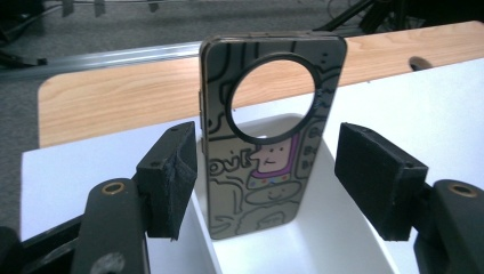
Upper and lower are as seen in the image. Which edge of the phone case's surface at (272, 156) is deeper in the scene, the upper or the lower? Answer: lower
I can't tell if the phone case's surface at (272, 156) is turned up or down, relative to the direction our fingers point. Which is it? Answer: down
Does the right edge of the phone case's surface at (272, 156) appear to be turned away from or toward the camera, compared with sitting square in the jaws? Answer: away
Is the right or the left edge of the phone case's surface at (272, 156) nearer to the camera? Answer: left
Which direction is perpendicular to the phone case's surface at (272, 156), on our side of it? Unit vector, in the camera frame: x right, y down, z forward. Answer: [0.27, 0.59, -0.76]
